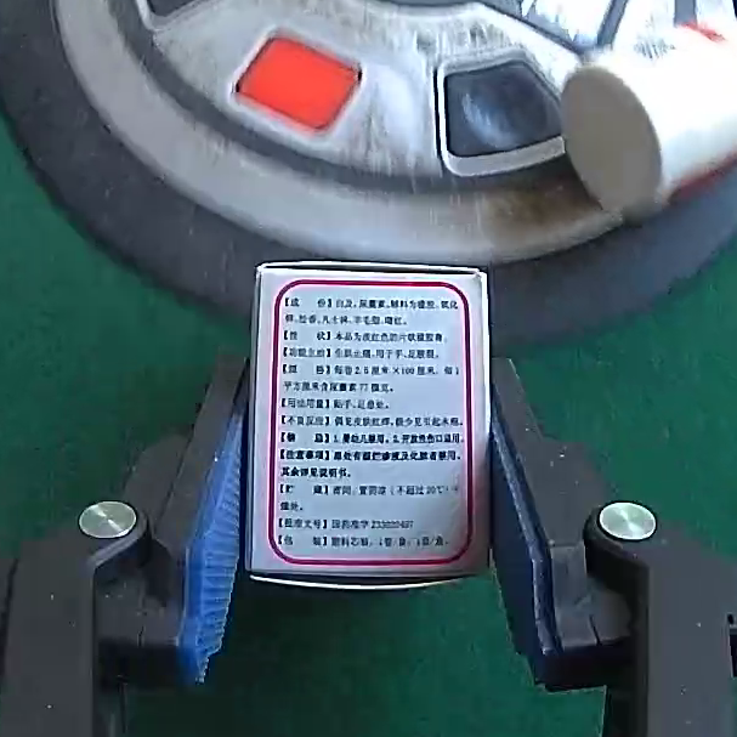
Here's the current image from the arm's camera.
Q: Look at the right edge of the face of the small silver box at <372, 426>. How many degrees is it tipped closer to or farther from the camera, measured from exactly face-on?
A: 4° farther
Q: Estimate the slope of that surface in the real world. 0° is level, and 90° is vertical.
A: 2°
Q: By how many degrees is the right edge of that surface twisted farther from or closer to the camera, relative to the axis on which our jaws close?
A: 2° farther
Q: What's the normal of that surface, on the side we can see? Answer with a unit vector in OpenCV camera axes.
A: (0.06, -0.18, -0.98)
